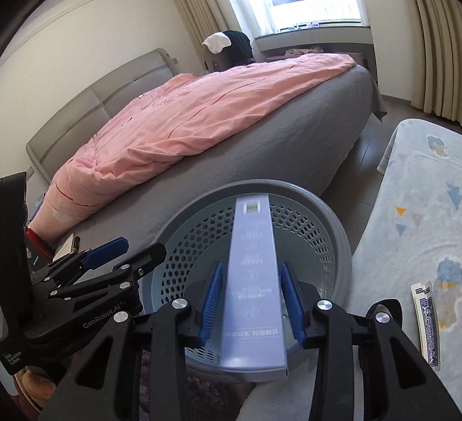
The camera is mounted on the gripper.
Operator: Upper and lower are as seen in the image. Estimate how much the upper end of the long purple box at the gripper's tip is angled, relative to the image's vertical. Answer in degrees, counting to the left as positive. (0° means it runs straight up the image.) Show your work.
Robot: Ends: upper (249,194); lower (256,381)
Result: 2
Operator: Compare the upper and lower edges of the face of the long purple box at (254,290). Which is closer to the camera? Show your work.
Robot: Normal (right, down, forward): x=-0.01, y=-0.84, z=-0.55
Result: lower
